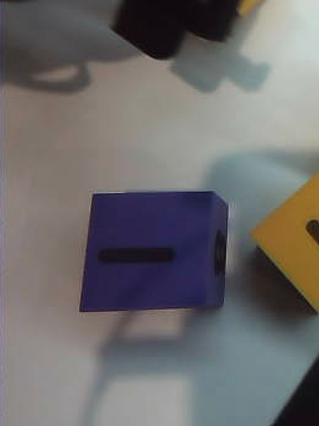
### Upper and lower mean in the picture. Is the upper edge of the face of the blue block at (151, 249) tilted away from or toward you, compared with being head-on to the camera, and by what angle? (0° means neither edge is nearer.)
Away from me by 5°

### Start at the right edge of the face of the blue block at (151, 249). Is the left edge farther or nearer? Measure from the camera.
Farther

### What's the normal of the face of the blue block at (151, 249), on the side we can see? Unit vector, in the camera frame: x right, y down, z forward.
x=-0.24, y=-0.14, z=-0.96

